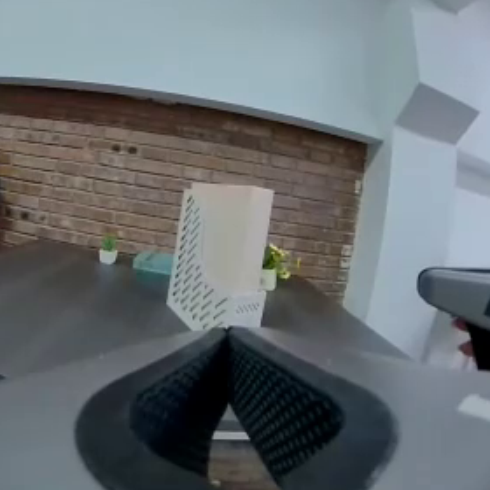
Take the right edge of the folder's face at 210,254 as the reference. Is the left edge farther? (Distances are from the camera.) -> yes
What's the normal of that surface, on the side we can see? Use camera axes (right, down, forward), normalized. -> x=-0.76, y=-0.04, z=-0.65
